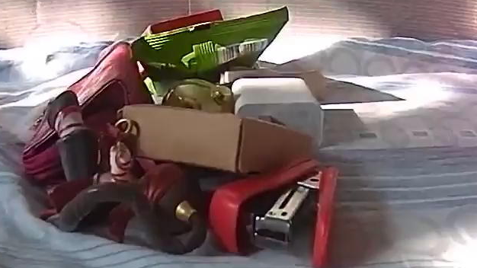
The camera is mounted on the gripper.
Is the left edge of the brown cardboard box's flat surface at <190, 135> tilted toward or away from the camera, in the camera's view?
away from the camera
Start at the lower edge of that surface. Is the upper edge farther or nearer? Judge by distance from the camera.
farther
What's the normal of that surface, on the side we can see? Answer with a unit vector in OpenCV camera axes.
x=-0.49, y=-0.14, z=-0.86
